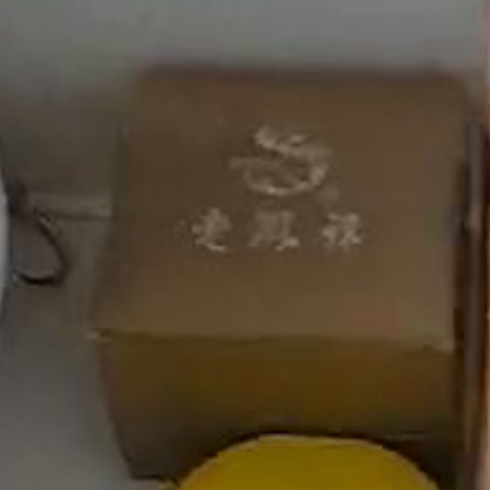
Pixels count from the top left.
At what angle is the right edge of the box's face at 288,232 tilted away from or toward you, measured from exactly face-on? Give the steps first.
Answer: Normal (right, down, forward): x=-0.06, y=-0.60, z=-0.80
Result: 3 deg toward
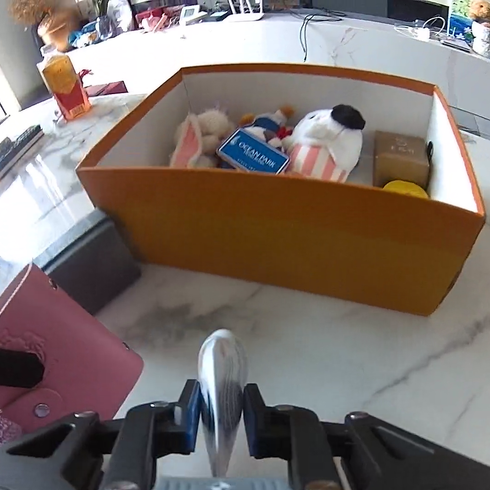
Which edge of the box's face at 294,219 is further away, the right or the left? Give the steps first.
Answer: Normal (right, down, forward): x=-0.29, y=0.73, z=-0.62
Result: left
